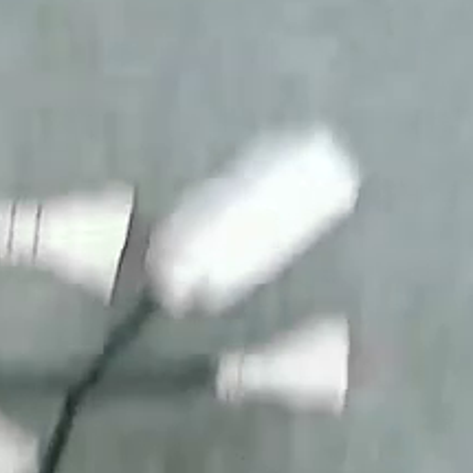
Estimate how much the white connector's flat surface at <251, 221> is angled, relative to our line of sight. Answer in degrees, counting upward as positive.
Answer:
-6
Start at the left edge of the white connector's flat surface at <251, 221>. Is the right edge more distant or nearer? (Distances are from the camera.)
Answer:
More distant.
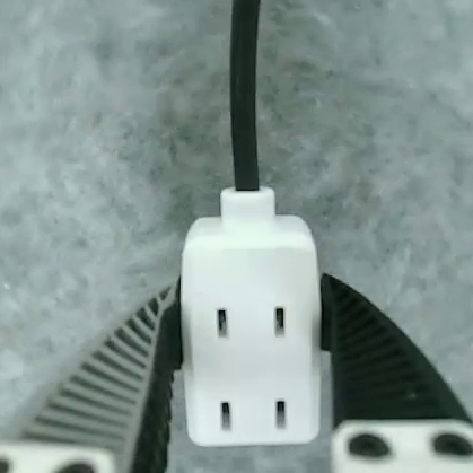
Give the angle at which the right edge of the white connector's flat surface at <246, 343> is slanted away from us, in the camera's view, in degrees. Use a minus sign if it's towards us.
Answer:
-1
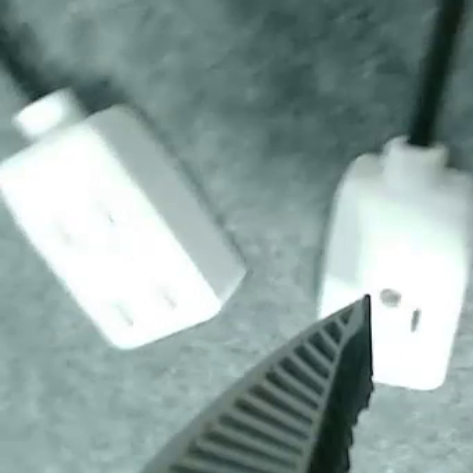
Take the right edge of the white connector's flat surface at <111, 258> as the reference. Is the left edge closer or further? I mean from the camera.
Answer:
Further.
